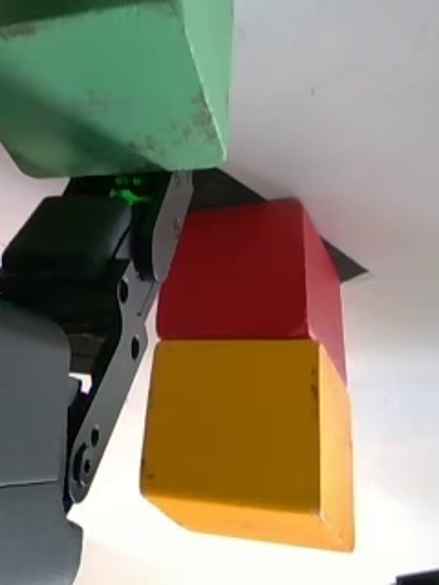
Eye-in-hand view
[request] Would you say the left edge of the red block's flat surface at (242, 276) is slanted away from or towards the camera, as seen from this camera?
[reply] Away
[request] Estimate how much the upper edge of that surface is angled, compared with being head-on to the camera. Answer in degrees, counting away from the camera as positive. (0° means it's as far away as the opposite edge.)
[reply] 31
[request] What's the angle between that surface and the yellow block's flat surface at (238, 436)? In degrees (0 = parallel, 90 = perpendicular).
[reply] 4 deg
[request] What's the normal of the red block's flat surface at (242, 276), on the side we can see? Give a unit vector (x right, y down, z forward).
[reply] x=-0.34, y=-0.48, z=-0.81
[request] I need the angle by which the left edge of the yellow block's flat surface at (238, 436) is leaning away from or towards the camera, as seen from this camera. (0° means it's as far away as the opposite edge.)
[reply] Away by 16 deg
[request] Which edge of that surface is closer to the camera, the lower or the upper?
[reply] Lower
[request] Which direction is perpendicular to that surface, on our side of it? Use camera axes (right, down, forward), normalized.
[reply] x=-0.29, y=-0.46, z=-0.84
